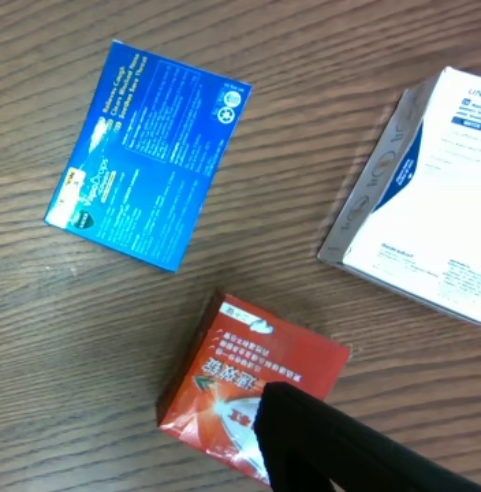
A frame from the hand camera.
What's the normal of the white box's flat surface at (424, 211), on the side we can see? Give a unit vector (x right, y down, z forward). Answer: (0.18, 0.05, -0.98)
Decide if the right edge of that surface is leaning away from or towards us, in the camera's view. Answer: away
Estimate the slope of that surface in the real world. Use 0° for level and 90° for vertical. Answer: 4 degrees
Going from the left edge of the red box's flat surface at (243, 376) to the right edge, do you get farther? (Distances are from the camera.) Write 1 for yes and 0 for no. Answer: 1
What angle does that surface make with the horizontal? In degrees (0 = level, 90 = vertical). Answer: 1 degree
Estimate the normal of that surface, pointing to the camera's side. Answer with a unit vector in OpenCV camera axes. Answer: (0.26, 0.03, -0.97)
